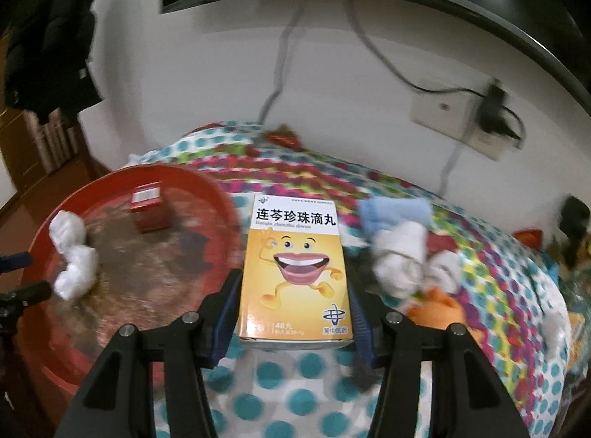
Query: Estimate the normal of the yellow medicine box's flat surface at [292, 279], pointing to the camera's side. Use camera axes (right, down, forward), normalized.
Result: [0.06, -0.60, -0.80]
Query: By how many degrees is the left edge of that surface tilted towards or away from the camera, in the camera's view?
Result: 3° towards
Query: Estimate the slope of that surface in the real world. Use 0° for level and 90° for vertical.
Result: 9°
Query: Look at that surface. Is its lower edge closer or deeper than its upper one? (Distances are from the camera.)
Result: closer
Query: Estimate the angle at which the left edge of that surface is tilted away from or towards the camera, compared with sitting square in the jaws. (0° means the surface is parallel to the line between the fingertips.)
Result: 3° towards
